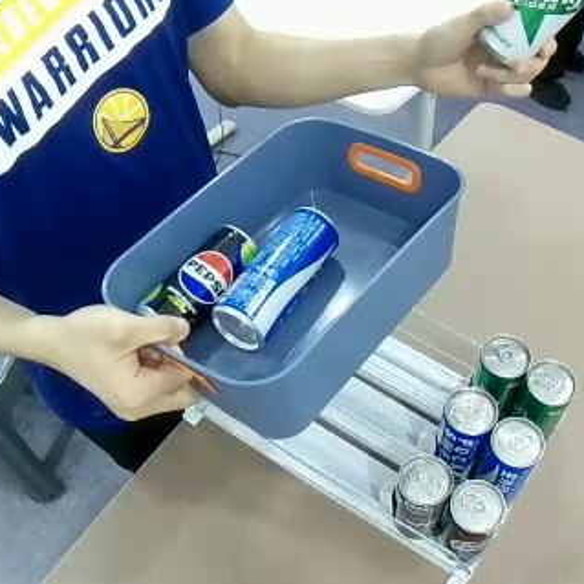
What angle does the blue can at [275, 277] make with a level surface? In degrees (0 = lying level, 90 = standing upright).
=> 1 degree
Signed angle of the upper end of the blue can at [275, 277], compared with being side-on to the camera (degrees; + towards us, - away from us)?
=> -30
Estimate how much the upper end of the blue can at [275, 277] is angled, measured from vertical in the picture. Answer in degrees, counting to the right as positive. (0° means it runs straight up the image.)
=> 38
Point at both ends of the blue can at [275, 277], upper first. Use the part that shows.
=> [324, 215] and [226, 340]
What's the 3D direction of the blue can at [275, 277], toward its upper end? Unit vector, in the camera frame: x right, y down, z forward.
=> (0.53, -0.70, 0.48)
